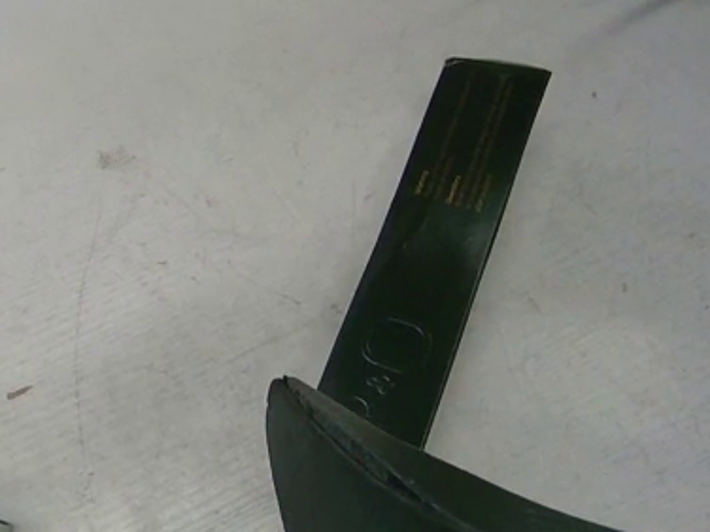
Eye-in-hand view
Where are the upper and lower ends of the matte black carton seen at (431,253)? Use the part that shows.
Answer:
(495,60) and (371,430)
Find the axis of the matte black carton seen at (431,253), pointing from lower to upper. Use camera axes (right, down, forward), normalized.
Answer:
x=0.29, y=-0.86, z=0.42
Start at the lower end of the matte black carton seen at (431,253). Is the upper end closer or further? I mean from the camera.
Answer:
Further
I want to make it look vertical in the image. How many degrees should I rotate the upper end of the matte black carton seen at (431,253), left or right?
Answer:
Turn it left by 19 degrees
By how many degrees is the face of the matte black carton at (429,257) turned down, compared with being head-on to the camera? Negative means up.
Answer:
-25
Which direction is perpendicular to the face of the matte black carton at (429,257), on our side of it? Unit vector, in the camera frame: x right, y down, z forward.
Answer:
x=0.09, y=-0.41, z=-0.91
